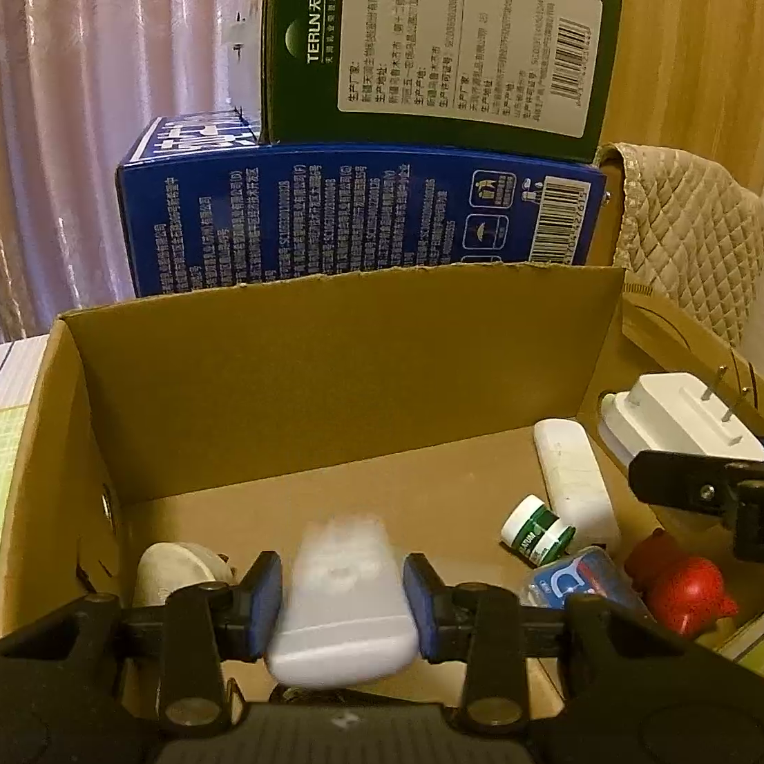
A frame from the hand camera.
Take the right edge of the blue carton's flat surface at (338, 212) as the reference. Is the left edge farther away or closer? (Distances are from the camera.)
closer
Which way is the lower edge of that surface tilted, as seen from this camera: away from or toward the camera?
away from the camera
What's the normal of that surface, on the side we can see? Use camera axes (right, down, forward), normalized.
x=0.32, y=0.57, z=-0.76
